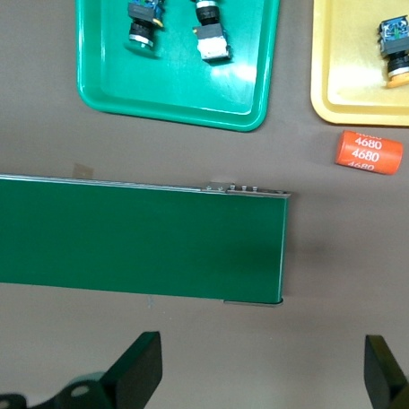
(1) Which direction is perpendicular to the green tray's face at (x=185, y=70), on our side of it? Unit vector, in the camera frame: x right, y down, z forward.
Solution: x=-0.25, y=0.20, z=-0.95
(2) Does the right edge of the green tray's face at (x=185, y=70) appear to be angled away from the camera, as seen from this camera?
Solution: No
